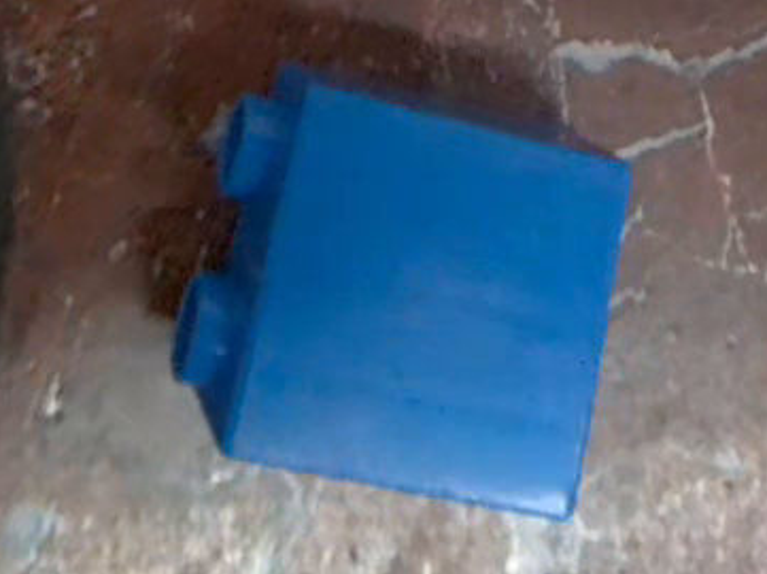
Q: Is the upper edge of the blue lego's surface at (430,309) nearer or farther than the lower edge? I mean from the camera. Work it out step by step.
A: Normal (right, down, forward): (0.27, 0.26, -0.92)
Result: Nearer
